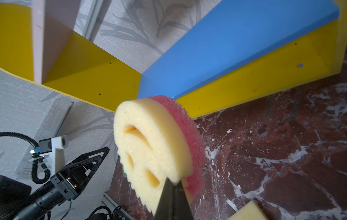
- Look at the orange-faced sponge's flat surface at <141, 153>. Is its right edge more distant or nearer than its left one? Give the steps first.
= Normal (right, down, forward): (-0.60, 0.20, -0.77)
Result: nearer
